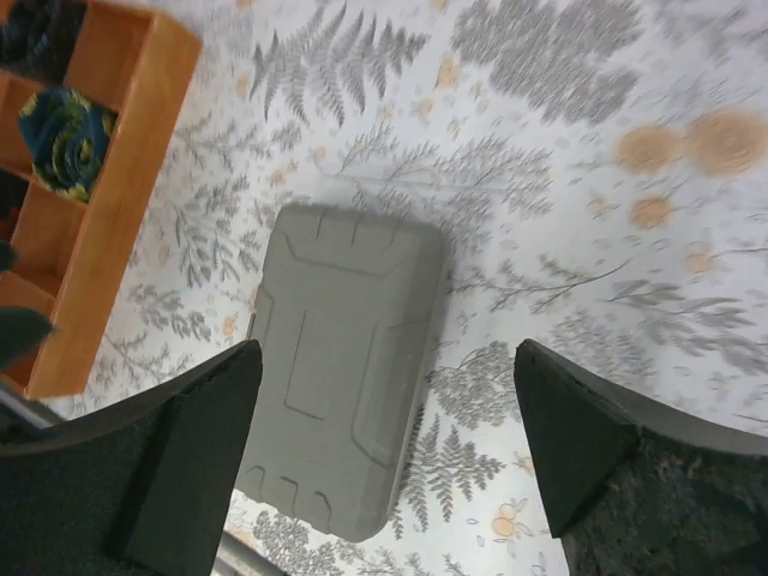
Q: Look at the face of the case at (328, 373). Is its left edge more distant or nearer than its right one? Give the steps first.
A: Normal (right, down, forward): x=-0.37, y=-0.10, z=-0.92
Result: more distant
